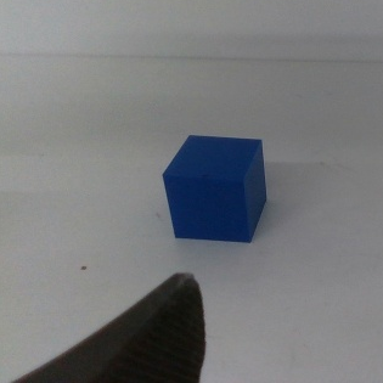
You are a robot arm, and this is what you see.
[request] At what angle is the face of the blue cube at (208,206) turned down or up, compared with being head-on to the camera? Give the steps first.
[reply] Normal (right, down, forward): (-0.28, 0.61, -0.74)
Result: 41 degrees down
